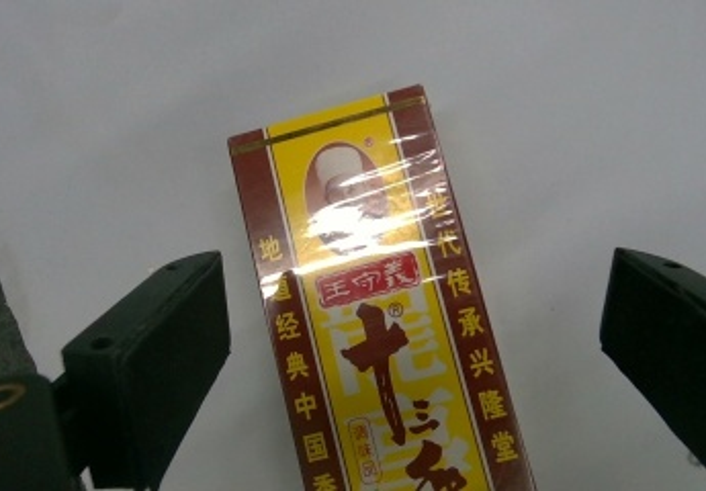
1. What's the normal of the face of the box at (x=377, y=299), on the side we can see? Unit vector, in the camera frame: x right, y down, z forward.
[-0.11, -0.11, -0.99]
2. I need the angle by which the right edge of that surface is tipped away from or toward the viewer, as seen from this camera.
3° toward the viewer
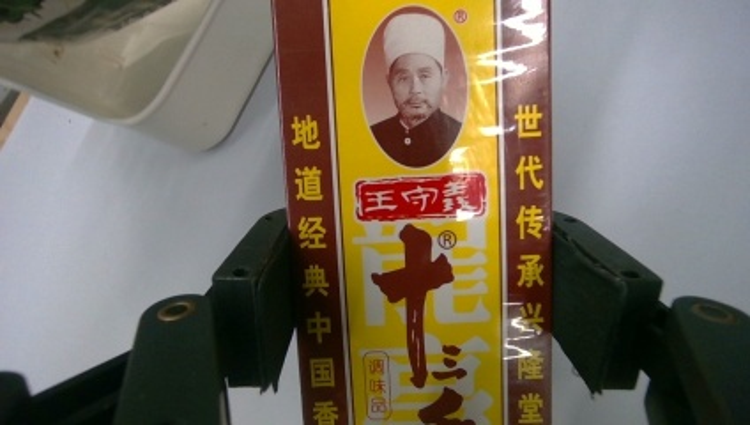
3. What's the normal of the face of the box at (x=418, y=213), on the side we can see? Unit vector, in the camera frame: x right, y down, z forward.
[-0.02, 0.11, -0.99]
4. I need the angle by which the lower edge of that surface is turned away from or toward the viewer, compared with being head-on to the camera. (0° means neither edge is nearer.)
6° away from the viewer
